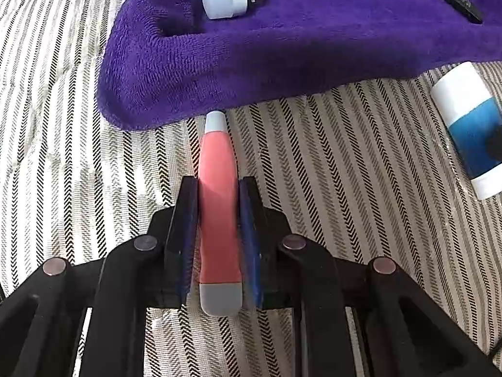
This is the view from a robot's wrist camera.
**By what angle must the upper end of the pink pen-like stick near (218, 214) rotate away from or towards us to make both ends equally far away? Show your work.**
Ends: upper (213, 111); lower (223, 316)
Axis, lower to upper (right, down, forward): [-0.08, -0.98, 0.19]
Result: Turn it towards us by 8°.

